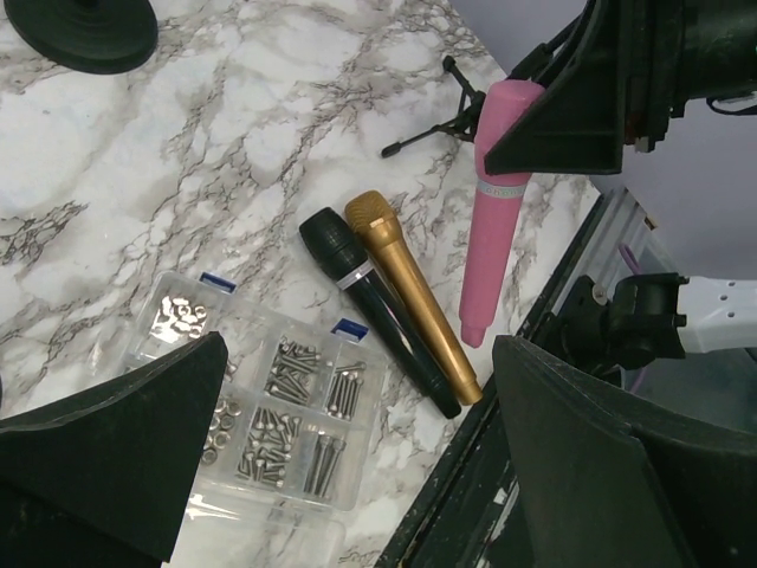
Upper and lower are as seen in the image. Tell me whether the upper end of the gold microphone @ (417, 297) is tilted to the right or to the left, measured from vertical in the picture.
to the left
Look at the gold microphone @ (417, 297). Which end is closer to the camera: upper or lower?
the upper end
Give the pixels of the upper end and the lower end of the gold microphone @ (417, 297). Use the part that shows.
(358, 196) and (477, 401)
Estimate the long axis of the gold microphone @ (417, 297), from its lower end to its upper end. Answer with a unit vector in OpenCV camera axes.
x=-0.50, y=-0.86, z=-0.10
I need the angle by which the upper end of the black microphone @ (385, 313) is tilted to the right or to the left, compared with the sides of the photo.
to the left by 36 degrees
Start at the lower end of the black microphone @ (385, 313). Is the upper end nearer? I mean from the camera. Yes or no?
yes
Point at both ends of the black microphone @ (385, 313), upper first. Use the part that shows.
(314, 214) and (457, 415)
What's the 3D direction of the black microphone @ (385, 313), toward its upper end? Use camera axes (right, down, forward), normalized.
x=-0.57, y=-0.80, z=-0.17
